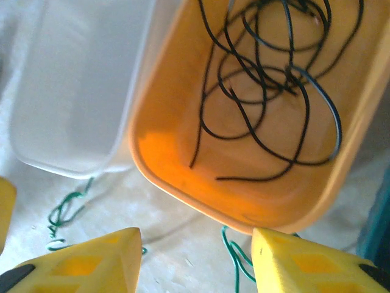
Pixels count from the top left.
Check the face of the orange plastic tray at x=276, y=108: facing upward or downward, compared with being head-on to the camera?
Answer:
Upward.
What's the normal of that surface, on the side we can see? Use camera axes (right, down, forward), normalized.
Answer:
(-0.38, -0.15, -0.91)
